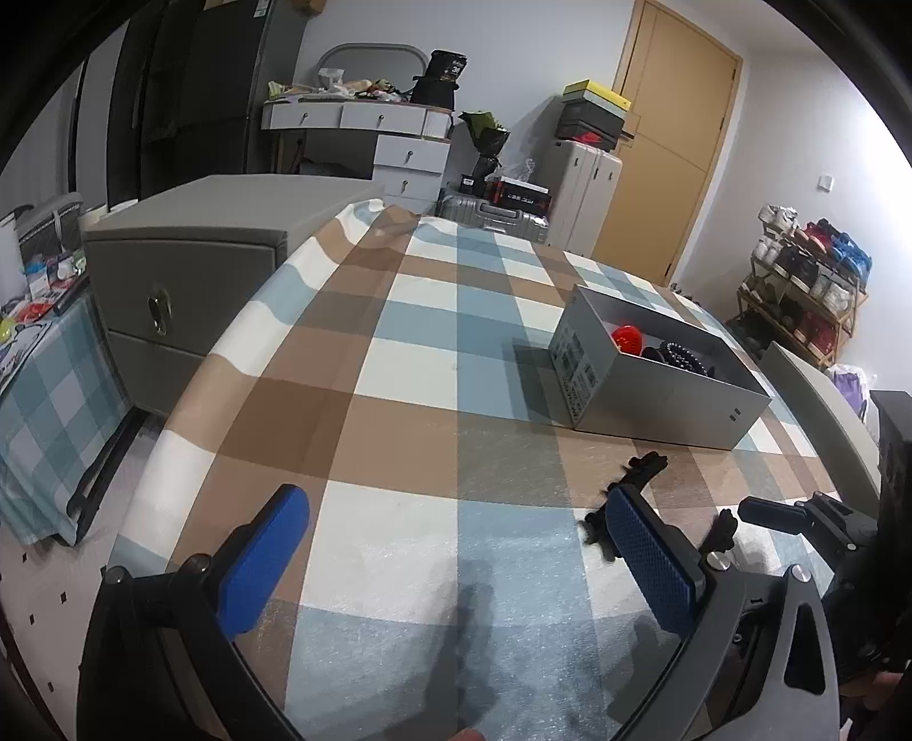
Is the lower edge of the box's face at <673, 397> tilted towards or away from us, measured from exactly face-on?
away
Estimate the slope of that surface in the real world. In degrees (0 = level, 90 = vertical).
90°
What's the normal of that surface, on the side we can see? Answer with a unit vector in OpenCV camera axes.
(-0.01, 0.60, -0.80)
